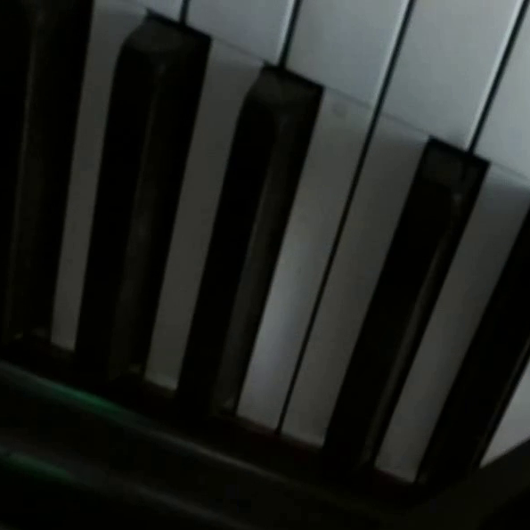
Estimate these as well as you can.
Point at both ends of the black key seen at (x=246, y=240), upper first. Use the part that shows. (x=289, y=73) and (x=203, y=408)
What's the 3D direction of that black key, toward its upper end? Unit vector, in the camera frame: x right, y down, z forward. x=0.23, y=-0.85, z=-0.47
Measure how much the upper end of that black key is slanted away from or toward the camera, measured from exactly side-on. Toward by 28°
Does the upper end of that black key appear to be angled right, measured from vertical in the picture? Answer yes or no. Yes
